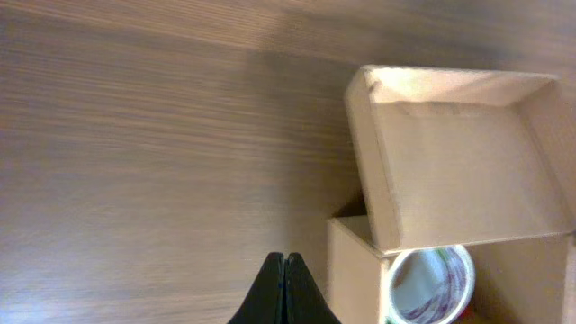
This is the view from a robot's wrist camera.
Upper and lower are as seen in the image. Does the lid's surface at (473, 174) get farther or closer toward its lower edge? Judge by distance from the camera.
closer
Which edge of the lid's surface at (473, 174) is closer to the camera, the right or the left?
left
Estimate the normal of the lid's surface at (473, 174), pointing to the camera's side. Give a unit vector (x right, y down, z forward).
x=0.16, y=-0.39, z=-0.91
